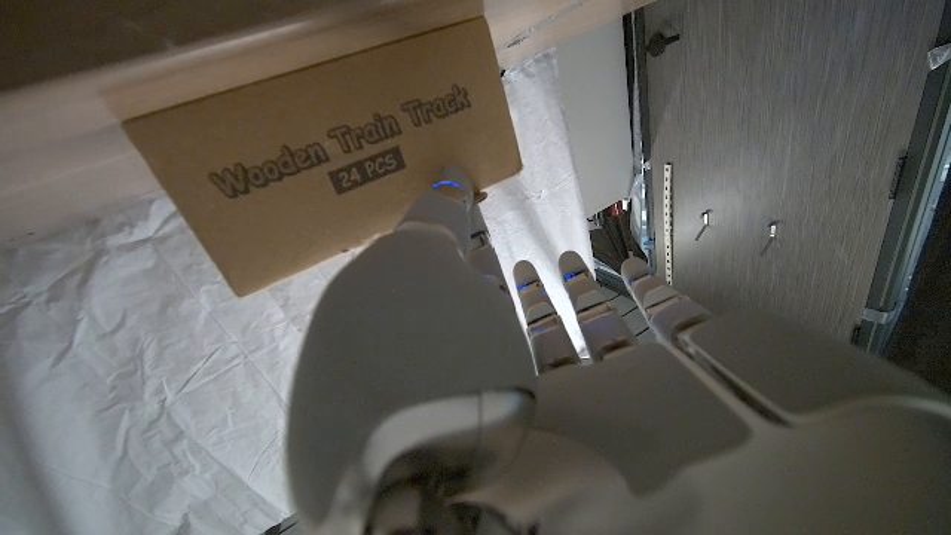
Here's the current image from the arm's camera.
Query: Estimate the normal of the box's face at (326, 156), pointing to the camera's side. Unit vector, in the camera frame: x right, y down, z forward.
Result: x=0.39, y=0.27, z=-0.88
